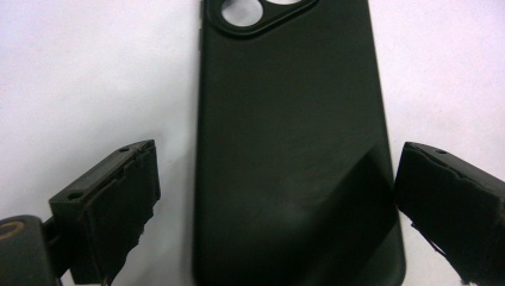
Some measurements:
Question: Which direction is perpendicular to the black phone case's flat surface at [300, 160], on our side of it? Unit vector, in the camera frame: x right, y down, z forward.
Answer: x=0.05, y=-0.21, z=-0.98

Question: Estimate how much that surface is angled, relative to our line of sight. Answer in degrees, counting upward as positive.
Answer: 9

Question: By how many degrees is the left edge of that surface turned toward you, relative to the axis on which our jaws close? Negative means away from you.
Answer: 3

